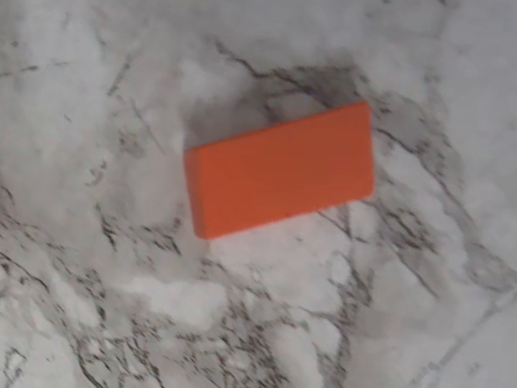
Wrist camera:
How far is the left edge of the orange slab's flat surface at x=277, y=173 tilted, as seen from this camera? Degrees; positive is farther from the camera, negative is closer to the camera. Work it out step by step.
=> Normal (right, down, forward): (0.40, 0.05, -0.92)
Result: -25
